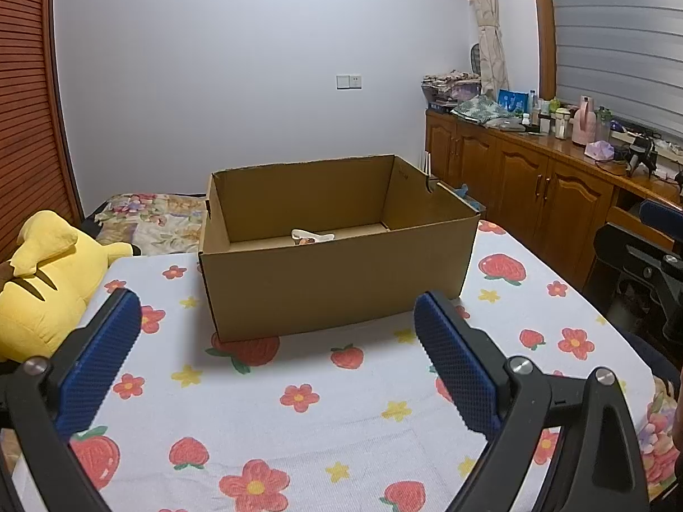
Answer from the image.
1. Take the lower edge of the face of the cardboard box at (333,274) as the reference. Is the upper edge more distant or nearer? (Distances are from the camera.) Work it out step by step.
Normal (right, down, forward): (0.29, 0.57, -0.77)
Result: Nearer
